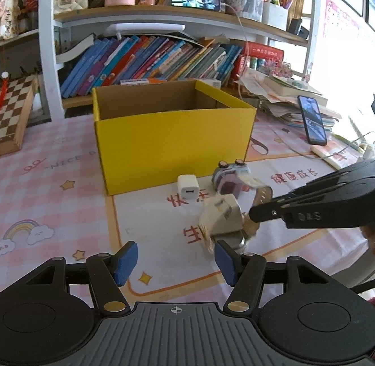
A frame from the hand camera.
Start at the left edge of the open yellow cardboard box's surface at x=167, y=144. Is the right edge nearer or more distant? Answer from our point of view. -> more distant
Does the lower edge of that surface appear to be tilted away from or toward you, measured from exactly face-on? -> away
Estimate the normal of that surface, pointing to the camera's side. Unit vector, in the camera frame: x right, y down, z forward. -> x=0.39, y=0.60, z=-0.69
